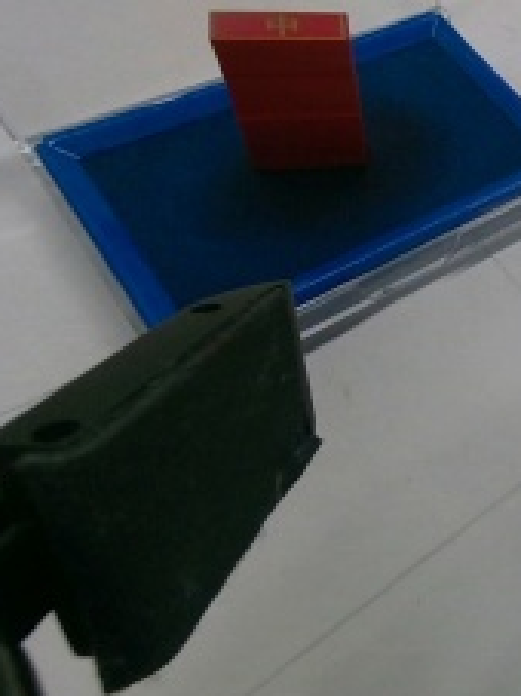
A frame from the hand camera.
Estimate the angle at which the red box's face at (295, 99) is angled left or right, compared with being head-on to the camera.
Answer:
0°
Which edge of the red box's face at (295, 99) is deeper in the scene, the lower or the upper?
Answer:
Lower
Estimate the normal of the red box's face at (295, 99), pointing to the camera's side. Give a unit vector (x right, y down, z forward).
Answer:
(0.03, 0.84, -0.54)
